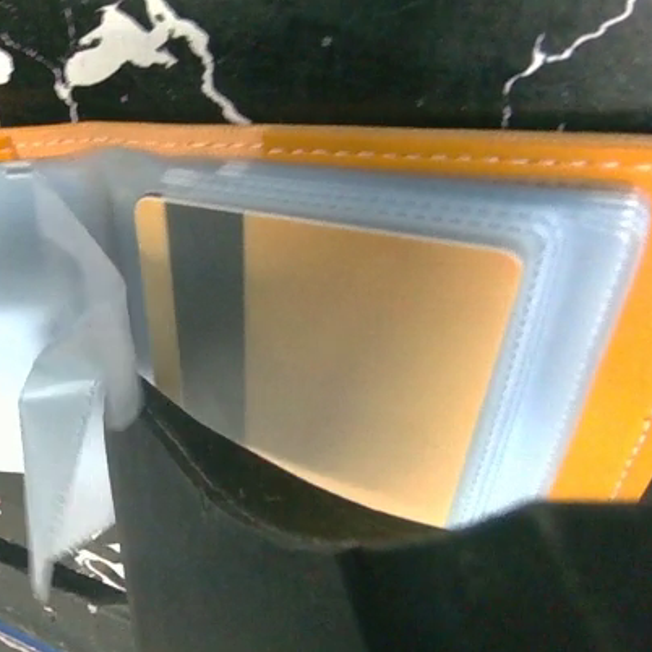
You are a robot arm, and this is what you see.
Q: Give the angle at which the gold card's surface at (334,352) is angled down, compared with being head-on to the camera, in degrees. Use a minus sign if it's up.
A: 43
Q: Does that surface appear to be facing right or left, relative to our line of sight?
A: Left
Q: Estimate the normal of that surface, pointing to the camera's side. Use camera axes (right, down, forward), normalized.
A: [-0.21, 0.64, -0.74]
